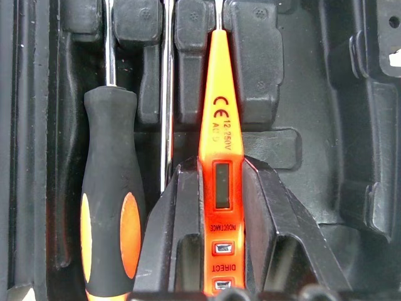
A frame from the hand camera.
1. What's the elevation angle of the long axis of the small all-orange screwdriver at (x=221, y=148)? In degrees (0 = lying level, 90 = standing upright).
2 deg.
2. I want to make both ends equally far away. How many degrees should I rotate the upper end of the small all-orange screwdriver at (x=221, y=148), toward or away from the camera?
Turn it 5 deg toward the camera.
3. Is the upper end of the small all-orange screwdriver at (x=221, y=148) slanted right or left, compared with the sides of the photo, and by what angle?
2 deg left.
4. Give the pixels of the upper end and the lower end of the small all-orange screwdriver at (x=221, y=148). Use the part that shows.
(x=216, y=0) and (x=225, y=296)
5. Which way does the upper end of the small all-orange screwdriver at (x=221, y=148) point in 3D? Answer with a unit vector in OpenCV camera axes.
x=-0.02, y=-1.00, z=0.06
